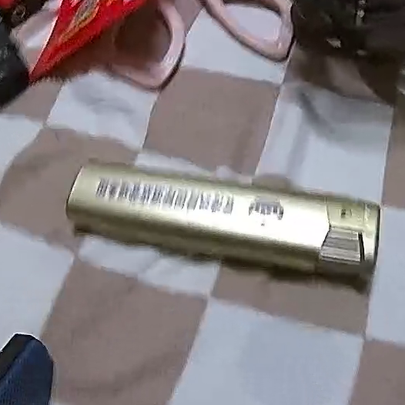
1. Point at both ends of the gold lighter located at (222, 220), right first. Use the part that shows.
(377, 248) and (69, 190)
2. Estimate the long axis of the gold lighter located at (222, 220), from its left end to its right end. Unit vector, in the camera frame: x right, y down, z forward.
[0.95, 0.17, -0.26]
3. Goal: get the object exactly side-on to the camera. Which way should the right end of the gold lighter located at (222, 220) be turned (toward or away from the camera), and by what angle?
Turn it 13 degrees away from the camera
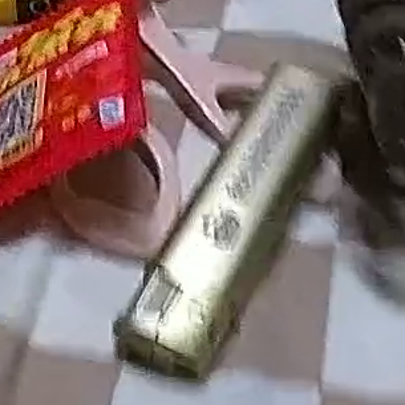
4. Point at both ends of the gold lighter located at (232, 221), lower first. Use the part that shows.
(152, 373) and (313, 70)
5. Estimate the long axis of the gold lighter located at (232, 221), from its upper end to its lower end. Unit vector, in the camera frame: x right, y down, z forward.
[-0.39, 0.71, -0.59]
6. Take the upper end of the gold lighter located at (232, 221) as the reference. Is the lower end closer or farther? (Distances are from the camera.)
Closer
